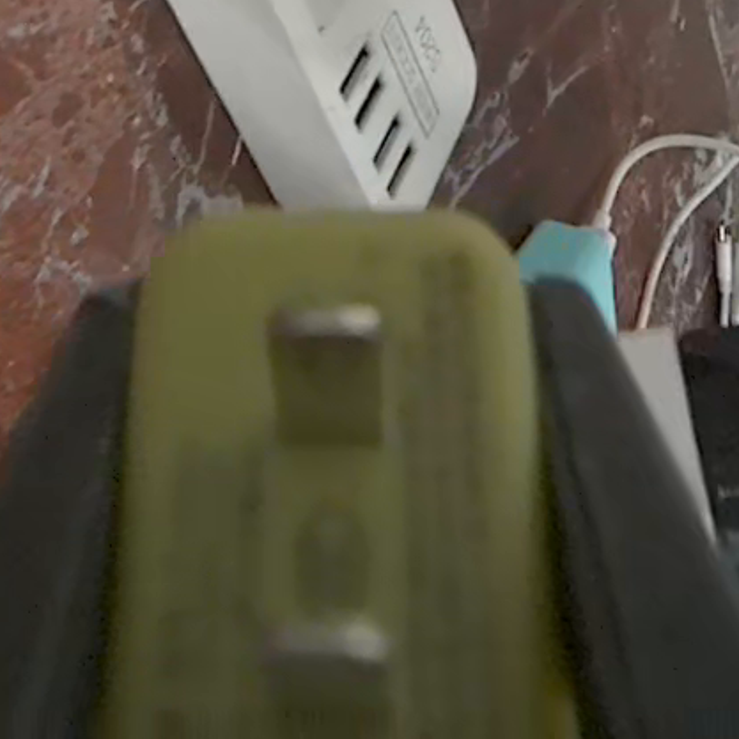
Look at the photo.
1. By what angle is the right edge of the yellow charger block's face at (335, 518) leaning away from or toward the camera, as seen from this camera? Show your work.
Normal (right, down, forward): x=0.01, y=-0.21, z=-0.98
Result: 0 degrees
